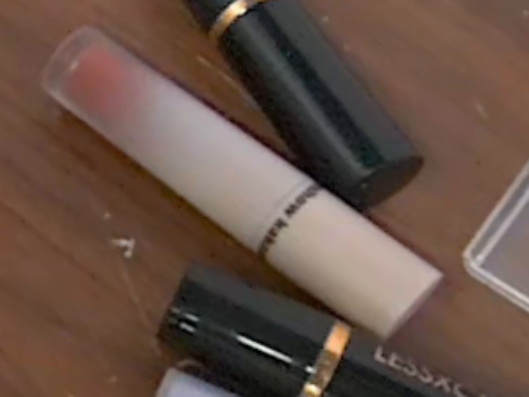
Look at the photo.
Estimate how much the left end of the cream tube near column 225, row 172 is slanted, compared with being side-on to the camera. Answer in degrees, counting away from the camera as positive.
13
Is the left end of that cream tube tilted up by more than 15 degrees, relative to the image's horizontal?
Yes
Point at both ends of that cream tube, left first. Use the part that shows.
column 58, row 48 and column 413, row 312
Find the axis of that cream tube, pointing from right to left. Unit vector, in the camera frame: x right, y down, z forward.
x=-0.77, y=-0.61, z=0.19
